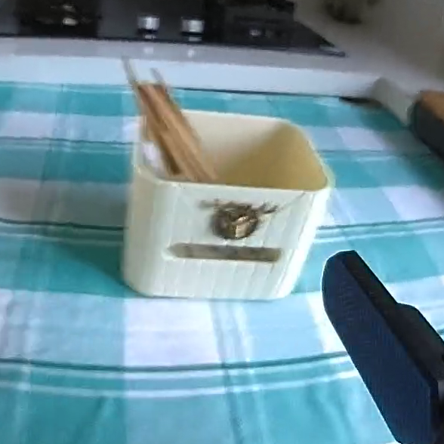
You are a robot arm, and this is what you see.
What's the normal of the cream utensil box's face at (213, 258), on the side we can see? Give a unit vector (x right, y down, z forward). (0.11, 0.64, -0.76)
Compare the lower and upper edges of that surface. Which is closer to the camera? the upper edge
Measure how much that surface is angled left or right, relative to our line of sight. 7° right
